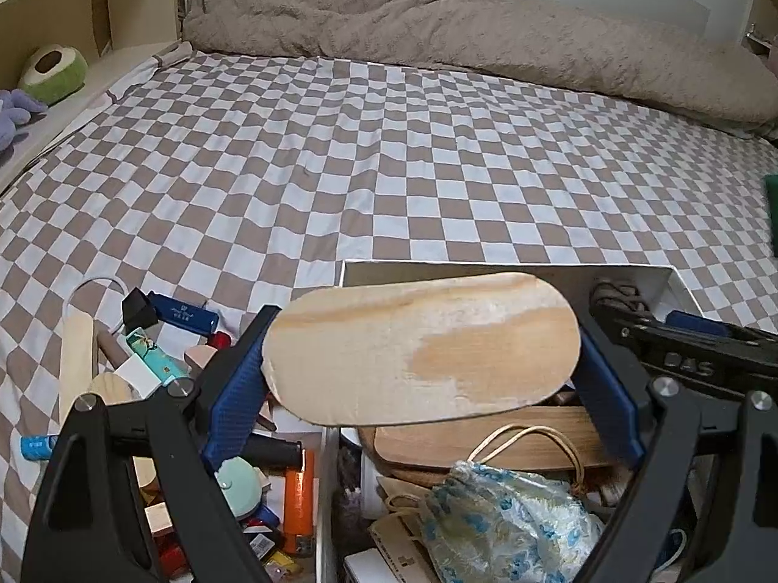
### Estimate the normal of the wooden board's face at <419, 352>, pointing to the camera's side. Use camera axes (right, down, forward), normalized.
x=-0.10, y=-0.23, z=-0.97

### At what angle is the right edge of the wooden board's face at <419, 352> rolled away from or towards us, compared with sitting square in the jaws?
Towards us by 2 degrees

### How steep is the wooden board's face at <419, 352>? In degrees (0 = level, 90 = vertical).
24 degrees

